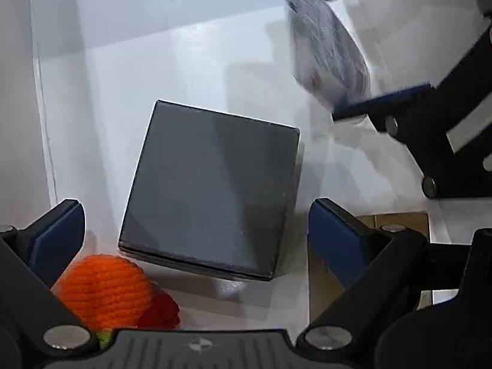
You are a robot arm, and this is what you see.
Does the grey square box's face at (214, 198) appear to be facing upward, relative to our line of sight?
Yes
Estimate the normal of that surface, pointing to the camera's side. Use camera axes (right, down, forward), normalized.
(0.10, -0.17, -0.98)
